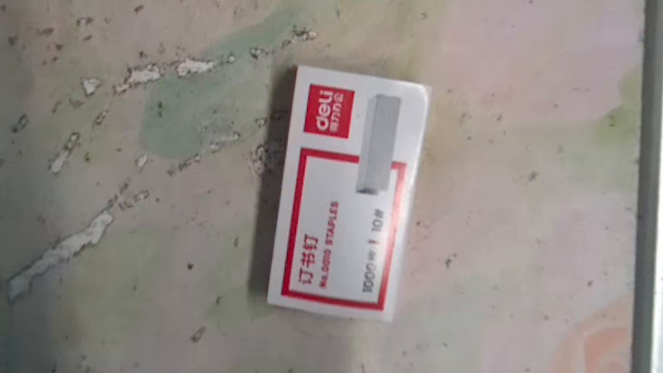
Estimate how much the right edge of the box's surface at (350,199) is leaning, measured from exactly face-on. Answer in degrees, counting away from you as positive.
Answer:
7
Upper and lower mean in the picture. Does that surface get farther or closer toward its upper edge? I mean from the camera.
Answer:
Closer
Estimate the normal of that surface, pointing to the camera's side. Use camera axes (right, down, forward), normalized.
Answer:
(0.08, 0.14, -0.99)
